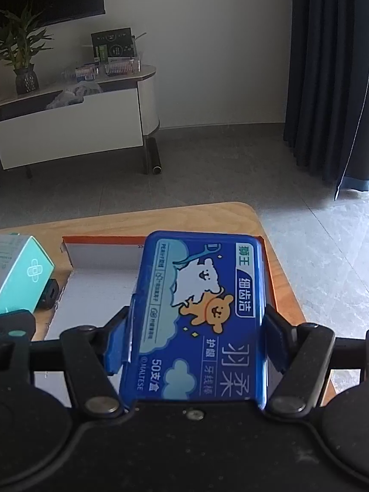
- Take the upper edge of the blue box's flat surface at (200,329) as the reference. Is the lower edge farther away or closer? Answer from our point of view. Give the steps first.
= Normal (right, down, forward): [-0.05, -0.56, -0.83]
Result: closer
